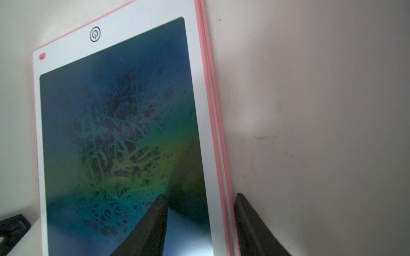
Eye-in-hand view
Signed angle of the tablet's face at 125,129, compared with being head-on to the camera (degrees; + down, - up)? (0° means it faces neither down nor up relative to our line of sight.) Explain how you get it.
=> Normal (right, down, forward): [-0.23, 0.02, -0.97]
Result: 2
